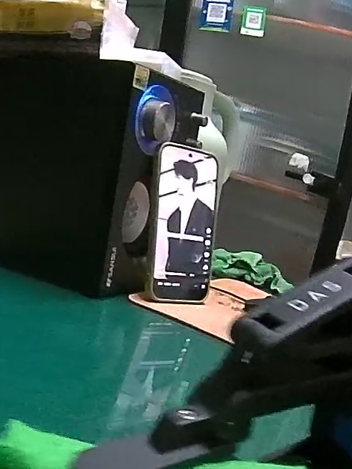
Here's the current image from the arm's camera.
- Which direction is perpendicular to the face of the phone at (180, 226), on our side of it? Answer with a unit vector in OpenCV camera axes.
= x=0.66, y=0.05, z=-0.75
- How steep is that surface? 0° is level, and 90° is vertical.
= 78 degrees
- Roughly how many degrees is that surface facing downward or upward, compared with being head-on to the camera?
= down by 3 degrees
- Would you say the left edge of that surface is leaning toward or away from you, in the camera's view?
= toward
